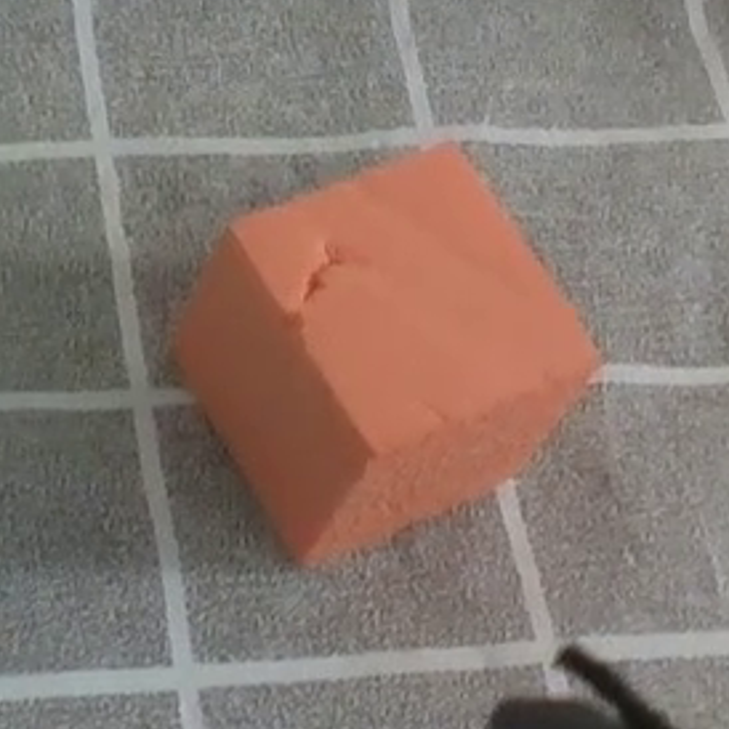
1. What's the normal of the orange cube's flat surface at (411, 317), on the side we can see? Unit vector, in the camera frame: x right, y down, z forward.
[0.28, -0.46, -0.84]
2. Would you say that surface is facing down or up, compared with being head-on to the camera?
up
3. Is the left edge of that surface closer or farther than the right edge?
closer
